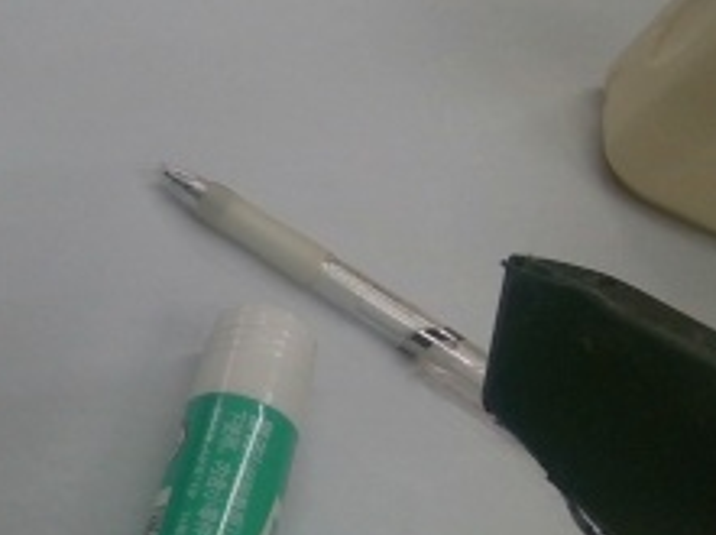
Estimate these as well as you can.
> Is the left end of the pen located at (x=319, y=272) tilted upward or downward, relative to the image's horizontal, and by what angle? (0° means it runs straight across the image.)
up by 33°
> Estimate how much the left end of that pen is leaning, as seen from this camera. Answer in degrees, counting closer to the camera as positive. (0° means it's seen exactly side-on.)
4
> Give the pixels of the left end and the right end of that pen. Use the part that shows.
(x=162, y=170) and (x=494, y=385)
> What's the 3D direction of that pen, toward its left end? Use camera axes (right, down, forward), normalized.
[-0.83, -0.55, -0.10]
